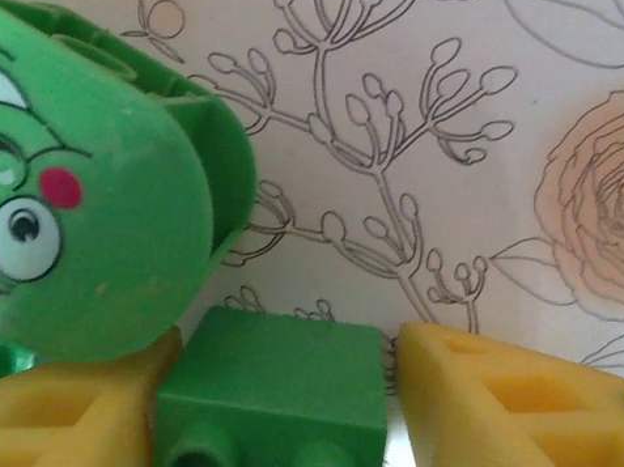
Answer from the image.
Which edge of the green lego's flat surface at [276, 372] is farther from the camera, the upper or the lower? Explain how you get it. Normal (right, down, forward): [0.10, -0.93, -0.35]
Result: the upper edge
